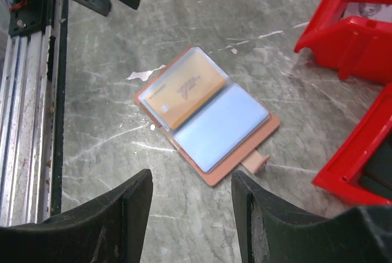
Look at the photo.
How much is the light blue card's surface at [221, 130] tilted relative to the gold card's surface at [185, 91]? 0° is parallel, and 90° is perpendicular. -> 12°.
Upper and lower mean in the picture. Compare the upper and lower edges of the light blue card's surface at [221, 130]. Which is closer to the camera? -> The lower edge.
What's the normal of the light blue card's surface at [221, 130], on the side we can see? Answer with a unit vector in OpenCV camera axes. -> (-0.25, -0.34, -0.91)
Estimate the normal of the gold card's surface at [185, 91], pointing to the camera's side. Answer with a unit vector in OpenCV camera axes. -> (-0.11, -0.20, -0.97)
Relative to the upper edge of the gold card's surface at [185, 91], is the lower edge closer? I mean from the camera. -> Yes.
